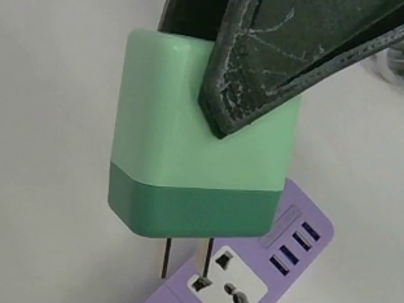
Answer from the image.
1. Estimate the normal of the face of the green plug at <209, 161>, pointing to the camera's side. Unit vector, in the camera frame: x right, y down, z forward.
(0.38, 0.22, -0.90)
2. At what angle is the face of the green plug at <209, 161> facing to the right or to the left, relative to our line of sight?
right by 24 degrees
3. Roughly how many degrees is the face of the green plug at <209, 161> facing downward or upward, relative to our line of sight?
down by 15 degrees
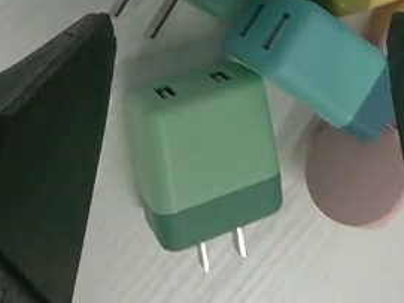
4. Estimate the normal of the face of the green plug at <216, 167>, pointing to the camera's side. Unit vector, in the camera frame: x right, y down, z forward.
(0.37, 0.35, -0.86)
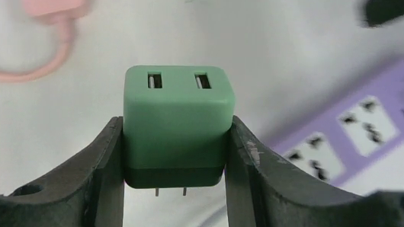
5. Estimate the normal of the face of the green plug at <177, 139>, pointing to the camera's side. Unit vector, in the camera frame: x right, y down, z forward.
(0.14, 0.54, -0.83)
